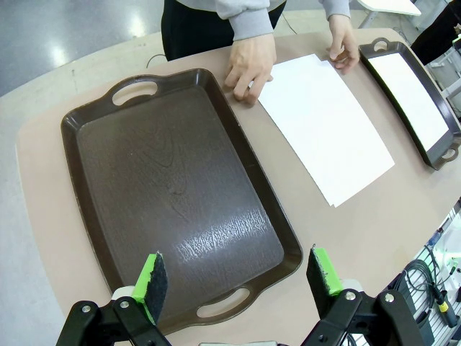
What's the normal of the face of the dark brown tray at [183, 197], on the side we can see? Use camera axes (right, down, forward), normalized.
[0.18, -0.30, -0.94]
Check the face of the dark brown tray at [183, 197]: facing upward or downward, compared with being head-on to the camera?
upward
